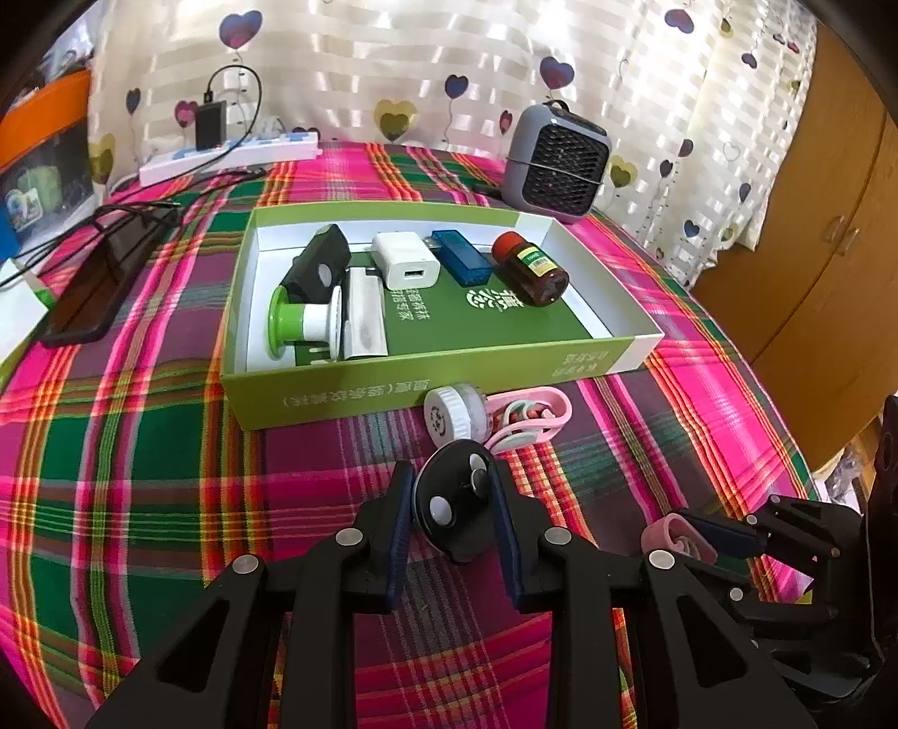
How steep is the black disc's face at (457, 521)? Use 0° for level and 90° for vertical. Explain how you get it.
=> Normal (right, down, forward): [0.43, -0.28, -0.86]
Up: [0.23, -0.65, -0.72]
Result: 26 degrees.
